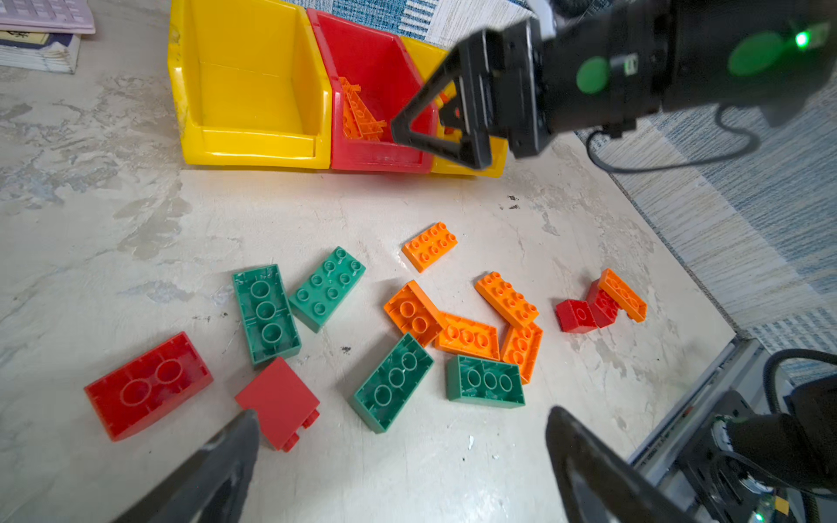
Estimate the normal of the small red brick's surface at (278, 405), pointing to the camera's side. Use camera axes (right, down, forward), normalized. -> x=0.42, y=-0.49, z=-0.76
